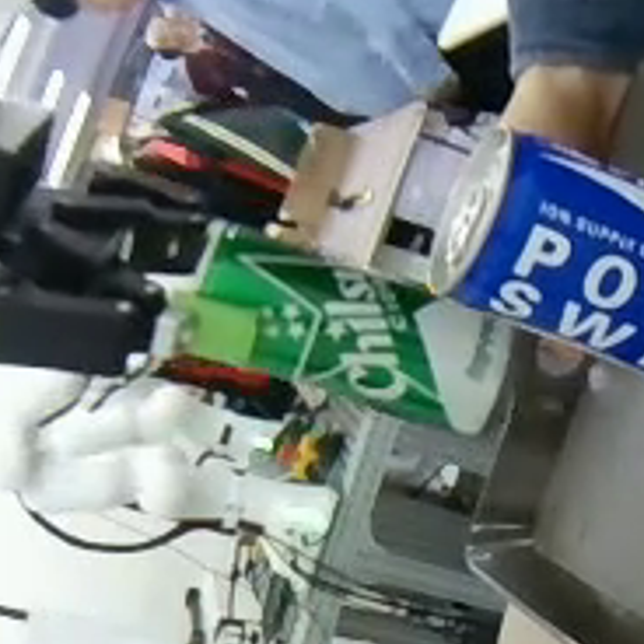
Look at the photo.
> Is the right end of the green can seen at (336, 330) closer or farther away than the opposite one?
Farther away
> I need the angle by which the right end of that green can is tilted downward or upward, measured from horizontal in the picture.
18 degrees down
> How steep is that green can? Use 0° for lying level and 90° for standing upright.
89 degrees
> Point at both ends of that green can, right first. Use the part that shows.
(501, 386) and (171, 277)
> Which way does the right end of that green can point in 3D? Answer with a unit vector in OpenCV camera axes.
(0.93, 0.32, 0.16)
